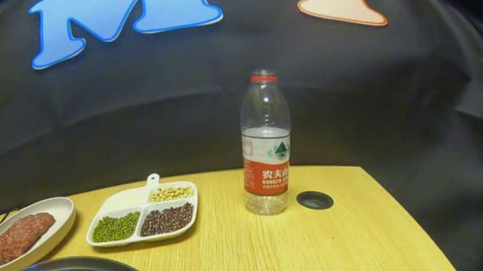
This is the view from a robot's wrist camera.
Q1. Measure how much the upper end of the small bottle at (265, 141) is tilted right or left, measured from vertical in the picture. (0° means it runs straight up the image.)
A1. left by 1°

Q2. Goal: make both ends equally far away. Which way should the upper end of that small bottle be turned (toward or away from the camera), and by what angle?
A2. turn it away from the camera by 5°

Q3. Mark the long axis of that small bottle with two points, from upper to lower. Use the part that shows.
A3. (262, 69) and (265, 214)

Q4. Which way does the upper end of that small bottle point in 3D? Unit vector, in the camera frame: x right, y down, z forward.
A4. x=-0.03, y=-1.00, z=-0.06

